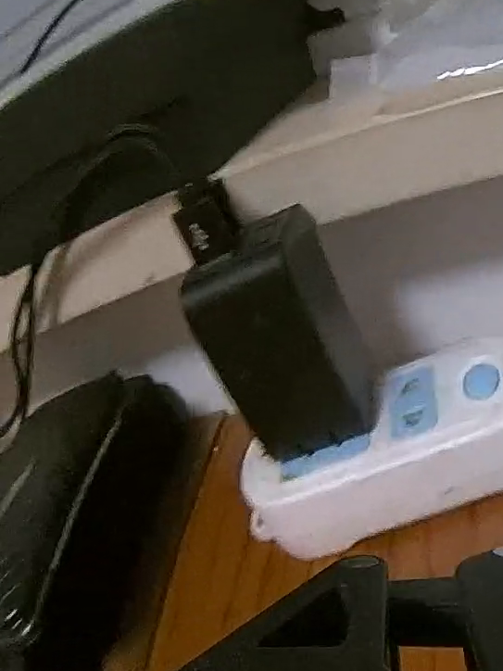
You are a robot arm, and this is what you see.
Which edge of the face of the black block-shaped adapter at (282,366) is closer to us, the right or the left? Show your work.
Normal (right, down, forward): (-0.16, 0.53, -0.83)
Result: the right edge
